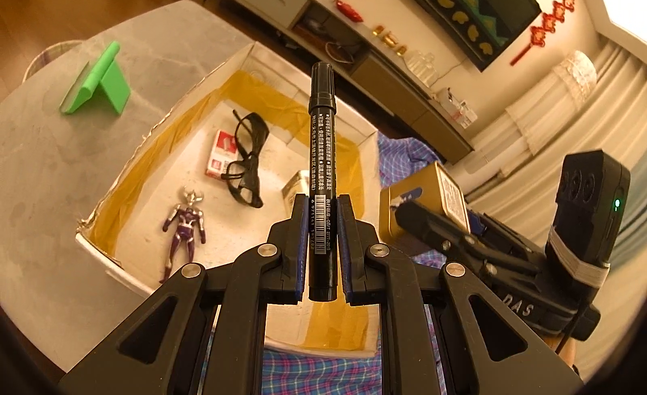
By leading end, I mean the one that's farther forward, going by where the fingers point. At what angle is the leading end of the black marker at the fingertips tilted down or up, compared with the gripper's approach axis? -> up by 51 degrees
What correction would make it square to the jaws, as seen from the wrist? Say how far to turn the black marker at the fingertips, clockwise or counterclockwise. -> 0 degrees
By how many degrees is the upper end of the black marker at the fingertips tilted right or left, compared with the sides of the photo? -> 0 degrees
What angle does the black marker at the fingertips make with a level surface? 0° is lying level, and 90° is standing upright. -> 18 degrees
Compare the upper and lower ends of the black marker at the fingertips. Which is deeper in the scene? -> upper
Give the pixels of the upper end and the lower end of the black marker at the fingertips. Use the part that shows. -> (322, 61) and (322, 302)
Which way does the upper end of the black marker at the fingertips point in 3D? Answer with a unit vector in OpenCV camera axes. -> x=0.00, y=-0.98, z=0.18
